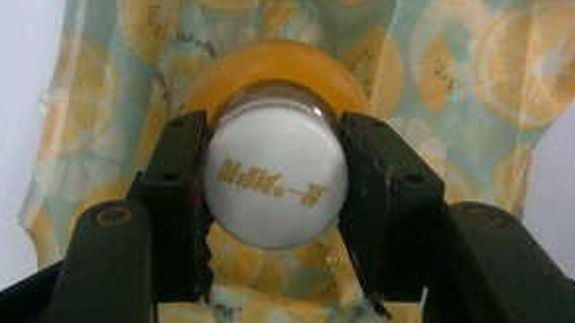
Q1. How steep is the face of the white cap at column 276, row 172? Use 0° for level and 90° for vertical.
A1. 7 degrees.

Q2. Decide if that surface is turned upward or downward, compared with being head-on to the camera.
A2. Down.

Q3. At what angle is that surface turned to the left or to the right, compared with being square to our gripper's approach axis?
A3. Left by 3 degrees.

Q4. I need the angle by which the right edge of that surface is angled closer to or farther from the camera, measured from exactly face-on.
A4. Farther by 2 degrees.

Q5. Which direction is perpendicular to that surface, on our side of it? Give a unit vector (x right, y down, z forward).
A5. x=0.06, y=0.29, z=-0.95

